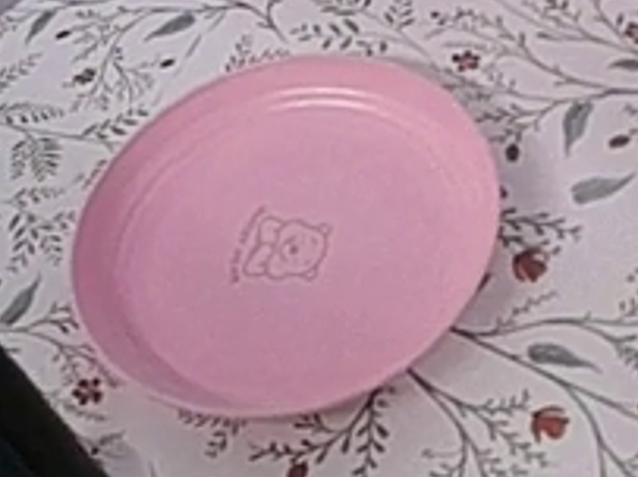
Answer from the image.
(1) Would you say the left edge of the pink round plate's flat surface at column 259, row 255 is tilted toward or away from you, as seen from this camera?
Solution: away
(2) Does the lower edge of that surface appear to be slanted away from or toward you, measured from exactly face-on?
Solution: toward
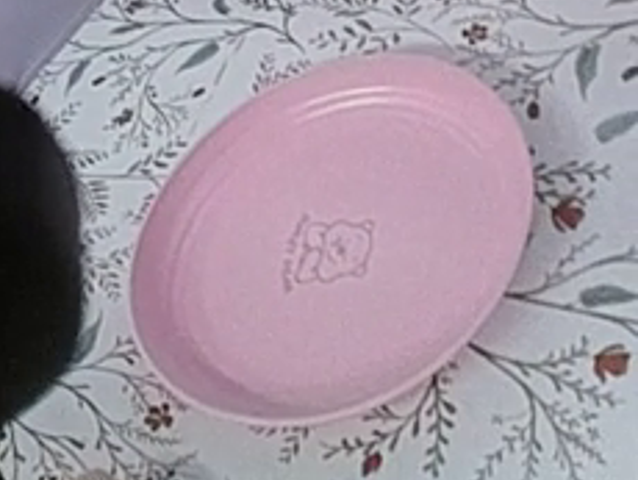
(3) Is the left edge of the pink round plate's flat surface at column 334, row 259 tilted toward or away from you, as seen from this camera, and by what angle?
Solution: 21° away
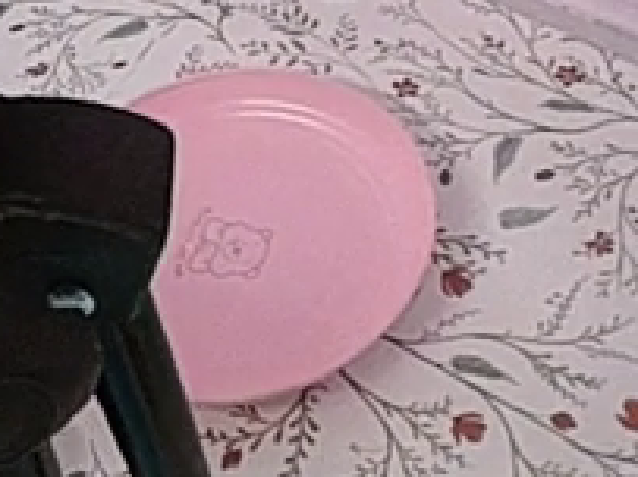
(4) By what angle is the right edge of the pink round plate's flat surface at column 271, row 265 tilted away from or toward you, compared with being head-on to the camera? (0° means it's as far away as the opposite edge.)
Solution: 8° toward
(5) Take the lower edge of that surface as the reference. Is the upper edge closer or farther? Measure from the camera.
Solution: farther
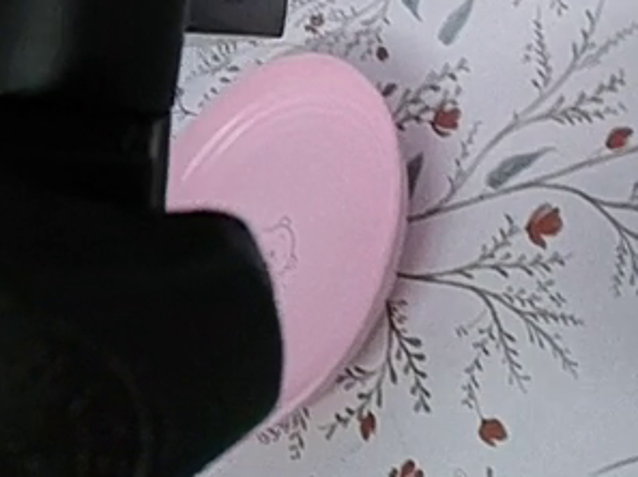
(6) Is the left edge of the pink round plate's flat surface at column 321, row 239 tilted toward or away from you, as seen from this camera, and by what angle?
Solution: 45° away
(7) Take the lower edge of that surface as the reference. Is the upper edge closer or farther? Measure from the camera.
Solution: farther
